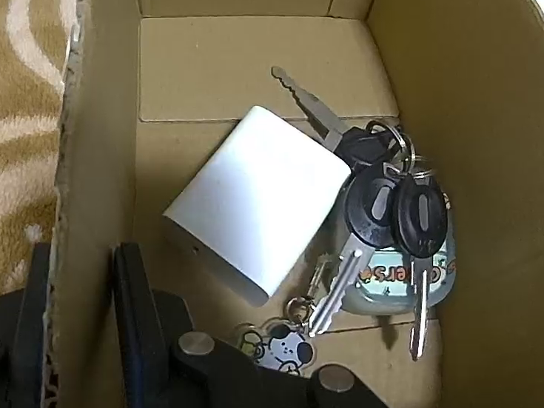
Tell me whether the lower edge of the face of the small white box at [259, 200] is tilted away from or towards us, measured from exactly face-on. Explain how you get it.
Normal (right, down, forward): (0.16, -0.39, -0.91)
Result: towards
